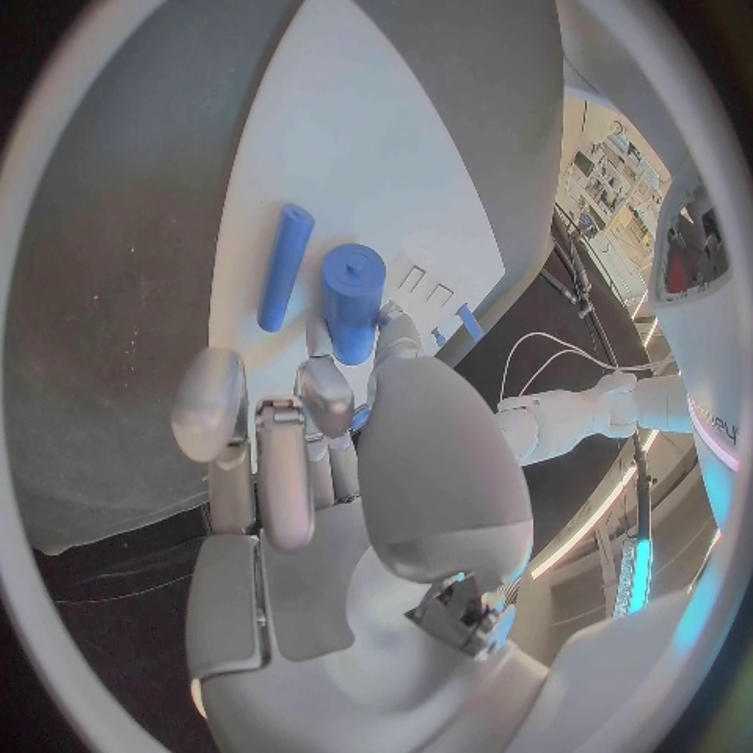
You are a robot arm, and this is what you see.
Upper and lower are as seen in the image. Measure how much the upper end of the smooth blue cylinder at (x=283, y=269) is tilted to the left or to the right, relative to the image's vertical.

14 deg to the right

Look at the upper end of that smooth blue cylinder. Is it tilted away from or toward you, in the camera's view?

toward me

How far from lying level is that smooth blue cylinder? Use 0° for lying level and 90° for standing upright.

1 deg

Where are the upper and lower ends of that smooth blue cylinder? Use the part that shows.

(x=300, y=208) and (x=269, y=331)

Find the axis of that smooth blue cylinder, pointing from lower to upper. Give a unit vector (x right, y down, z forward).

[0.51, -0.59, -0.63]

